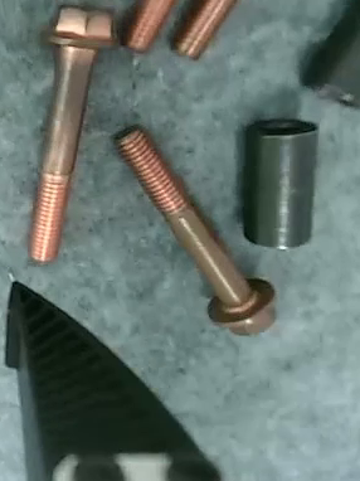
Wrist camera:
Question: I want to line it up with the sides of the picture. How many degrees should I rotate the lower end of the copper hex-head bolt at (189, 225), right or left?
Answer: turn it left by 34 degrees

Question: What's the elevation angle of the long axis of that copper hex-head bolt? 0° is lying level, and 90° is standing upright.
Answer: 4 degrees

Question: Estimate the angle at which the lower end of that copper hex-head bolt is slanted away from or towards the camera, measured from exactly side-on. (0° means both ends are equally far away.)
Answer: away by 26 degrees

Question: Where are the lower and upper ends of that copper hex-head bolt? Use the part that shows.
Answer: (260, 331) and (125, 129)

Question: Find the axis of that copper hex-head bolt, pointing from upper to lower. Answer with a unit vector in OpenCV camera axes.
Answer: (0.47, 0.76, 0.44)

